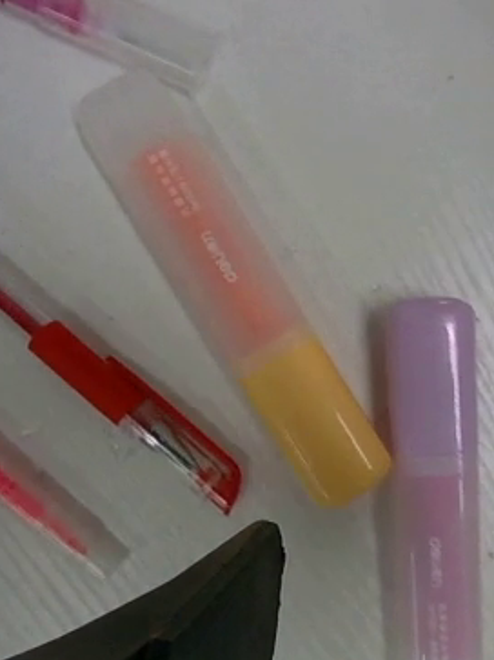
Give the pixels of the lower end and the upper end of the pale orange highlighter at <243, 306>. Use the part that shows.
<361, 495> and <106, 85>
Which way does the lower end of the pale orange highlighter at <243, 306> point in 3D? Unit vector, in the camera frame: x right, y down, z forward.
[0.51, 0.84, -0.17]
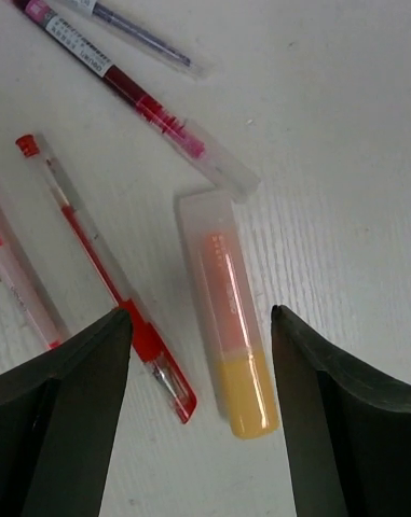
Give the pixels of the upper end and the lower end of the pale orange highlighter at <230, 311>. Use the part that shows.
<202, 193> and <259, 436>
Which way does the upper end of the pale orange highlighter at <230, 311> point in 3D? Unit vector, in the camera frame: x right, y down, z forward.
[-0.23, -0.97, -0.03]
